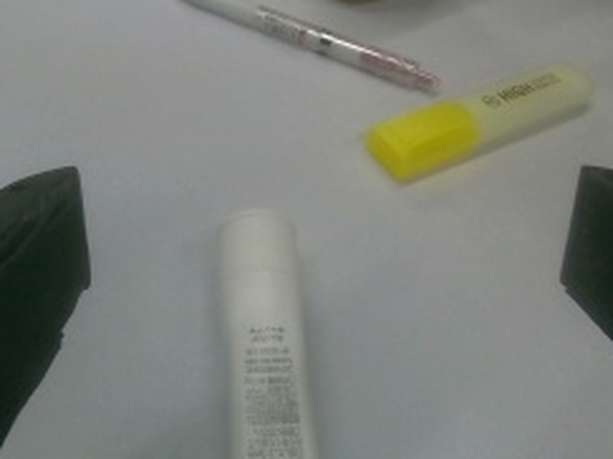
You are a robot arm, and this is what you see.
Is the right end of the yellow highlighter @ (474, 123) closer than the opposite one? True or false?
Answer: False
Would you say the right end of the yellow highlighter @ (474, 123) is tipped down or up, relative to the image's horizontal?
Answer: Up
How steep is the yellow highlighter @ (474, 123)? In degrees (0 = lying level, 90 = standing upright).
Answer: 0°
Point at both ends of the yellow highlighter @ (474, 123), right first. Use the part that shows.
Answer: (589, 80) and (372, 161)
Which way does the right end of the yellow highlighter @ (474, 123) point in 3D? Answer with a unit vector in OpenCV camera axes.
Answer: (0.84, -0.35, 0.41)
